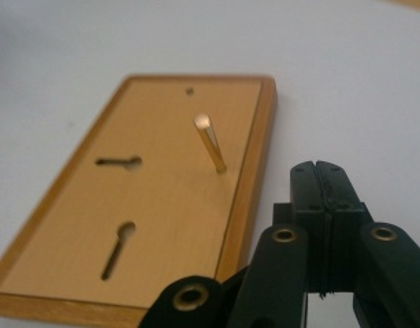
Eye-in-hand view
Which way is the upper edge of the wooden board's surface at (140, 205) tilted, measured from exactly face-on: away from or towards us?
Away
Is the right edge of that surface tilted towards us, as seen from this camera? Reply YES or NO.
YES
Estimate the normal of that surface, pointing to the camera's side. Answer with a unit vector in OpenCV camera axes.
x=-0.27, y=-0.58, z=-0.77
